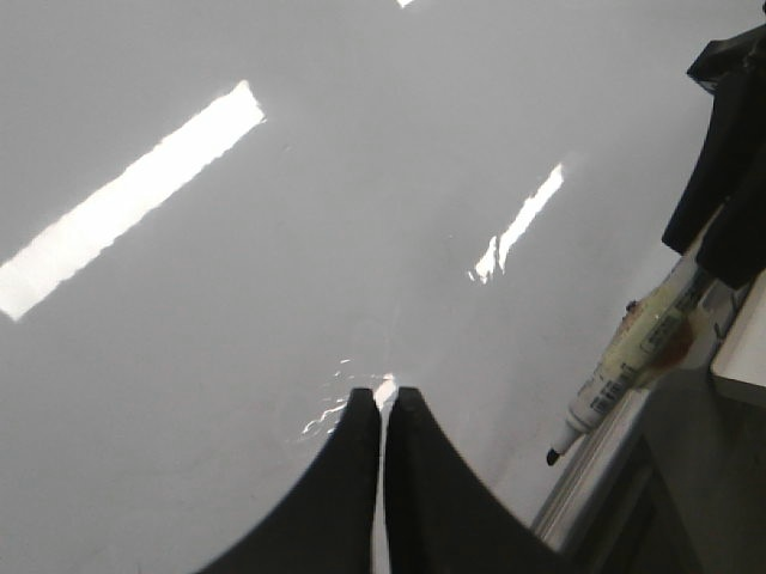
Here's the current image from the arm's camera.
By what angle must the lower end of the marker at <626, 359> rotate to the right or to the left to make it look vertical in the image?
Turn it to the right by 38°
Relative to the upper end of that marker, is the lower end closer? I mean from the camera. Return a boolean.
False
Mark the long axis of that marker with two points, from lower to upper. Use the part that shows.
<547, 463> and <710, 250>
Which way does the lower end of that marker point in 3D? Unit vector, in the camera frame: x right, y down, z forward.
(-0.51, 0.82, 0.27)
